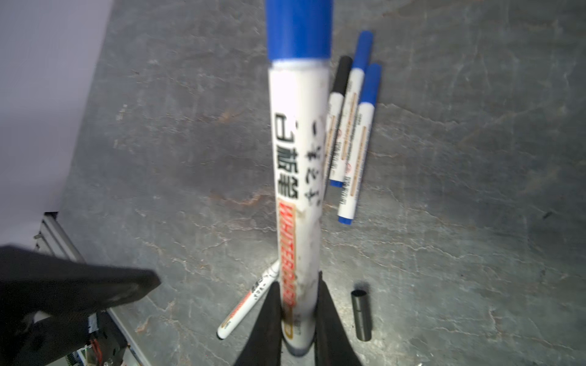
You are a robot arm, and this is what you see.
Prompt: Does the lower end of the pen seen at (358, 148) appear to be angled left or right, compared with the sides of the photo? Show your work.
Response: Ends: lower (344, 223); upper (375, 63)
Result: Left.

